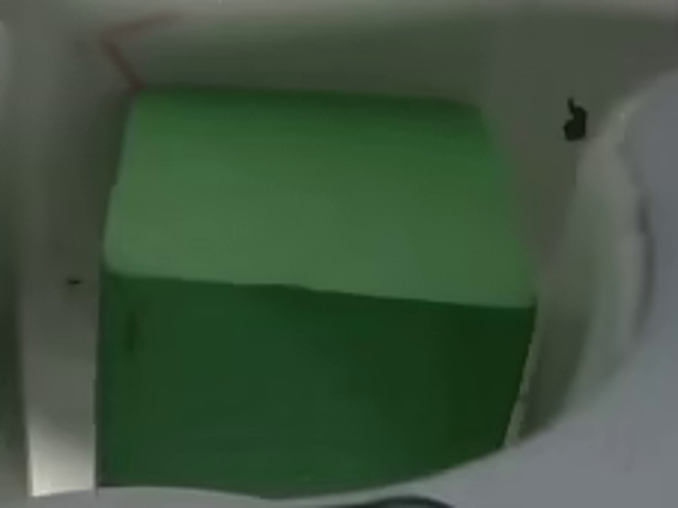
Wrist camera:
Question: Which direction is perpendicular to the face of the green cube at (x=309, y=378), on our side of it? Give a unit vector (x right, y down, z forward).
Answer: x=0.03, y=0.49, z=-0.87

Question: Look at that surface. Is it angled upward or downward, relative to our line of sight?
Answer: Downward

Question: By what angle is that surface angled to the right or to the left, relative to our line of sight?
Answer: 0°

